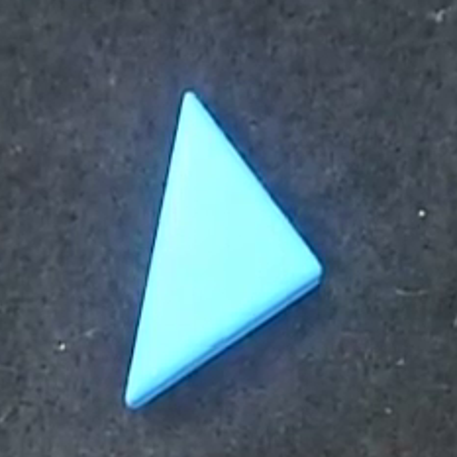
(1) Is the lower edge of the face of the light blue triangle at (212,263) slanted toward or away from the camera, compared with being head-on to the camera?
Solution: toward the camera
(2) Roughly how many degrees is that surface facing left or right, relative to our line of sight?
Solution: 3° left
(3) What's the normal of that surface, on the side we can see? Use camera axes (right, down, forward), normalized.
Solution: x=-0.03, y=-0.27, z=-0.96
